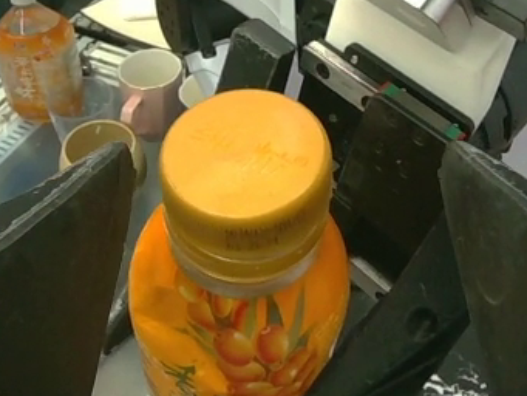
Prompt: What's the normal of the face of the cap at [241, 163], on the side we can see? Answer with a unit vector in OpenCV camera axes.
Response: x=-0.02, y=-0.55, z=-0.83

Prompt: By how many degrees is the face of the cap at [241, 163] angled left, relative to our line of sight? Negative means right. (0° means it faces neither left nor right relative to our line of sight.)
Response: 3

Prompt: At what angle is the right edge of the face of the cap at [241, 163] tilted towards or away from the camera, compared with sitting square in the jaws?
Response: away by 1 deg

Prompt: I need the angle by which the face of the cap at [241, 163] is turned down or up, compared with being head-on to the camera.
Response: up by 37 deg

